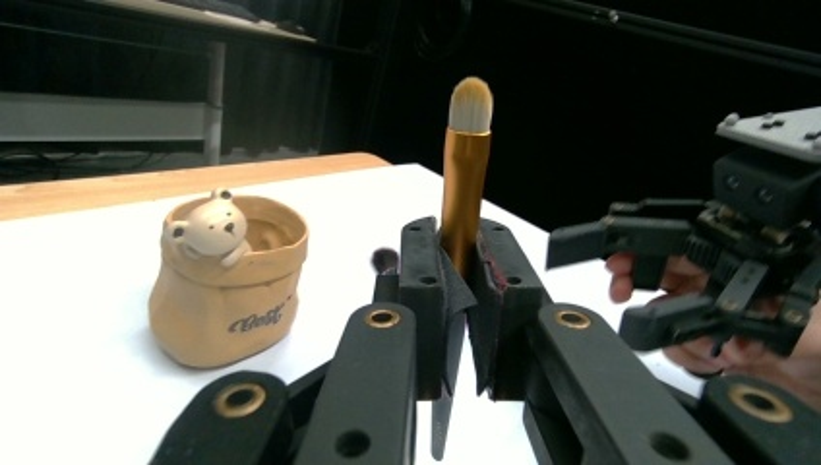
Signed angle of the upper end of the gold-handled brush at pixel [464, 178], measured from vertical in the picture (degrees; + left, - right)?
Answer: -5
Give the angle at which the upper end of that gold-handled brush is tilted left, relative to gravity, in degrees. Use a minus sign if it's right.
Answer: 14
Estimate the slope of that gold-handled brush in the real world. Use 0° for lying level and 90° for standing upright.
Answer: 76°
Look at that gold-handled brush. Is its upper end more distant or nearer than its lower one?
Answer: Nearer
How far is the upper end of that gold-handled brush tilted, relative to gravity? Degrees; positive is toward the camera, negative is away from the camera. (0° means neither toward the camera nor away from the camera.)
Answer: -3
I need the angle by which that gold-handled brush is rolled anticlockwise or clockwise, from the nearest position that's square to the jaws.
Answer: Clockwise by 3°
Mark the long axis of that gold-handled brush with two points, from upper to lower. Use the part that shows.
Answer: [474, 76] and [455, 275]
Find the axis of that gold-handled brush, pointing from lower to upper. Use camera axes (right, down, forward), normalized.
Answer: (0.05, -0.93, -0.36)
